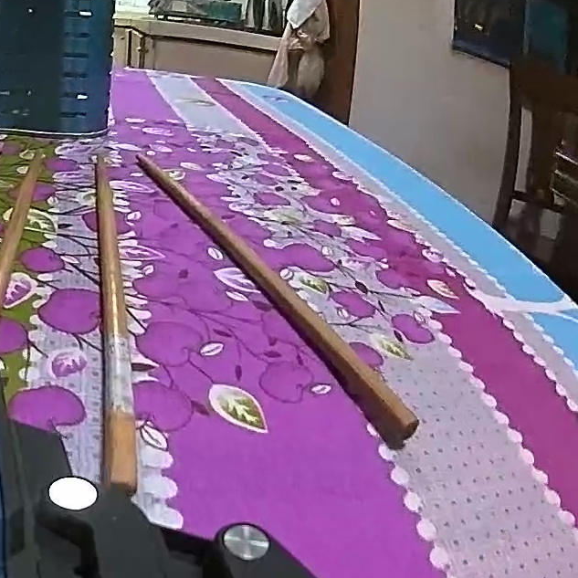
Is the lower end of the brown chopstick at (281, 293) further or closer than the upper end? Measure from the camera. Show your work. Ends: lower (407, 439); upper (139, 157)
Axis, upper to lower (right, down, forward): x=0.52, y=0.49, z=-0.70
Result: closer
